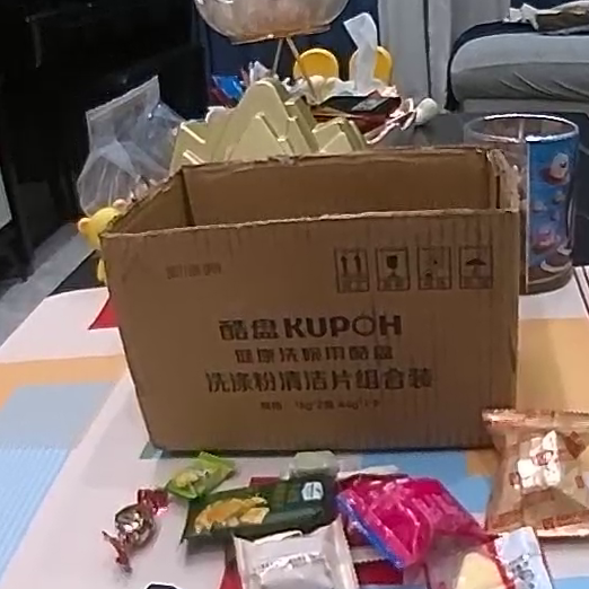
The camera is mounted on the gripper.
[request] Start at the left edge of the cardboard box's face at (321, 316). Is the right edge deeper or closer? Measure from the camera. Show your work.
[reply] Normal (right, down, forward): x=-0.20, y=0.44, z=-0.88
Result: closer
